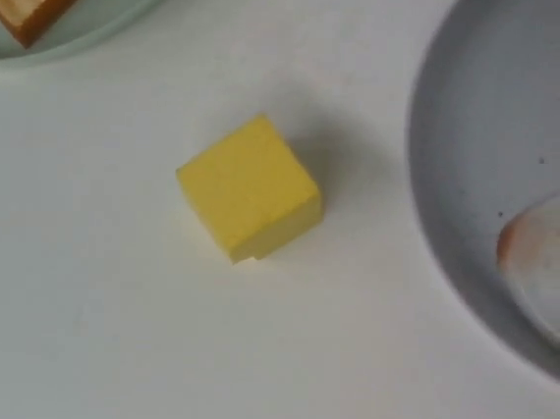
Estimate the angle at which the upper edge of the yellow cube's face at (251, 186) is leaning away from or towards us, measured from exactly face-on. Away from us by 17 degrees
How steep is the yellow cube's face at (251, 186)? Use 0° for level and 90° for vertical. 1 degree
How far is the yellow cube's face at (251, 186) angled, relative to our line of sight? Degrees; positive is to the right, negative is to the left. -6
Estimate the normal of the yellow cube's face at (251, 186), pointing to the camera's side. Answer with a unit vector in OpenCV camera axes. [-0.07, -0.28, -0.96]
